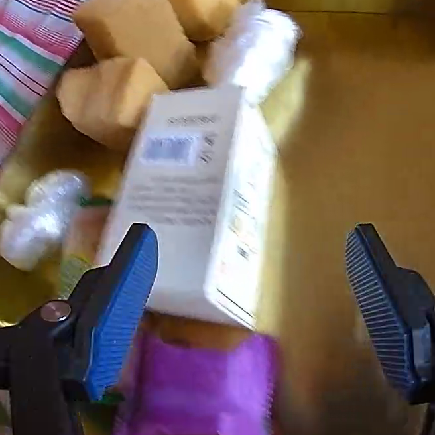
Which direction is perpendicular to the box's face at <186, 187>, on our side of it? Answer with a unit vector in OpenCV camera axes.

x=-0.32, y=-0.43, z=-0.85

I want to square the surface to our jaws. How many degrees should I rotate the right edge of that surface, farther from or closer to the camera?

Turn it farther from the camera by 15°.

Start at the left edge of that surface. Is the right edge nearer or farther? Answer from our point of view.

Nearer.

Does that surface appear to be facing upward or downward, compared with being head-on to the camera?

Up.

